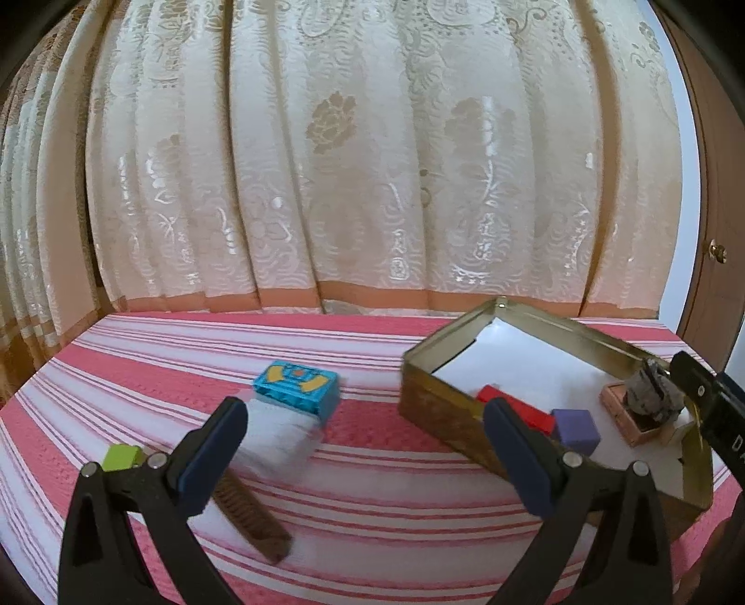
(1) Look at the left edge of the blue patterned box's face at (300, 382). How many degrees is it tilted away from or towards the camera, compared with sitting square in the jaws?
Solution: away by 2°
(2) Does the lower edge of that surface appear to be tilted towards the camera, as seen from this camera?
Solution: yes
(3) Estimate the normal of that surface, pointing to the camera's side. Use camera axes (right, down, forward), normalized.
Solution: [0.00, -0.91, -0.40]
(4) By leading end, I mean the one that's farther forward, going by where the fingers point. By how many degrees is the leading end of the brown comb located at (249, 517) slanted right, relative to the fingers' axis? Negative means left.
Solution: -50
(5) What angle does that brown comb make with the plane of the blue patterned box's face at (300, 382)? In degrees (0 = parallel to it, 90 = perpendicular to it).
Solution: 2°
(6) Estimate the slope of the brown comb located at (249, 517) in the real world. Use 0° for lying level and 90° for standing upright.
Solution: 2°
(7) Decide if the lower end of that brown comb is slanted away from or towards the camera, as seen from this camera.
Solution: towards
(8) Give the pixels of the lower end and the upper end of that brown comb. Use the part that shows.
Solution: (286, 556) and (216, 475)
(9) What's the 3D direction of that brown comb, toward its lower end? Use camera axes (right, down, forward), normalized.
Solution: [0.78, 0.28, -0.56]
